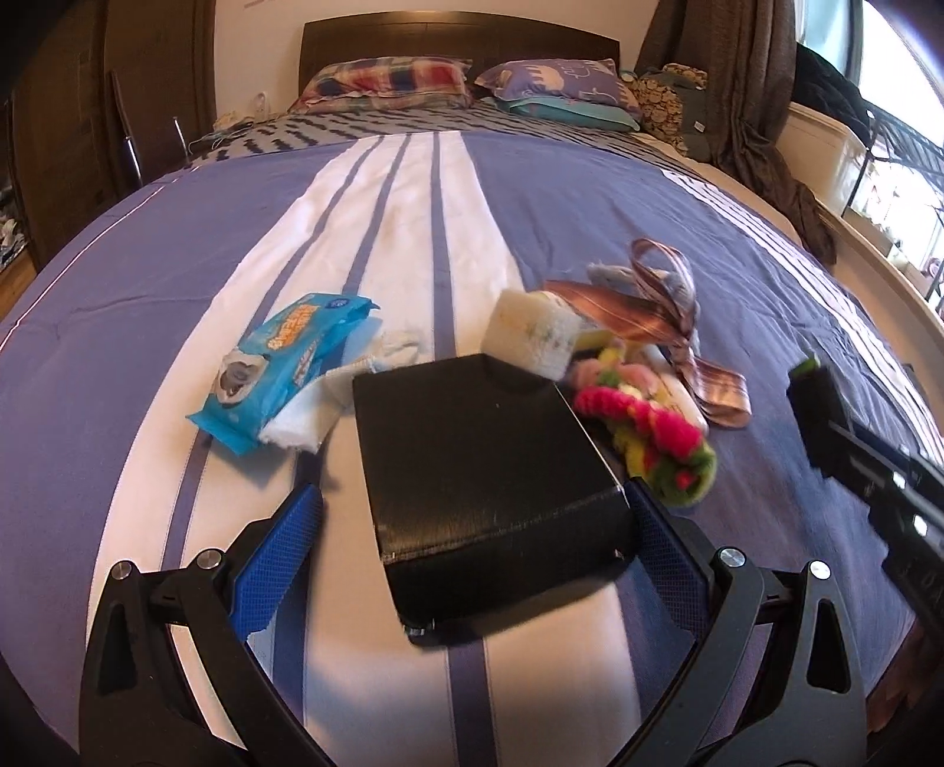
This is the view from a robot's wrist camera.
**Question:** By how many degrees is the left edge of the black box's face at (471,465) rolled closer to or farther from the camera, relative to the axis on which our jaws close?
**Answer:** 2 degrees farther from the camera

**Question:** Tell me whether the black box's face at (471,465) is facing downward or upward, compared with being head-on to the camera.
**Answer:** upward

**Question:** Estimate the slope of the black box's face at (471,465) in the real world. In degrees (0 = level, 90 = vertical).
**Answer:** 9 degrees

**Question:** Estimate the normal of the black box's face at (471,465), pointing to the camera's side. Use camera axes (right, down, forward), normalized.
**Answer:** [-0.02, -0.76, -0.65]

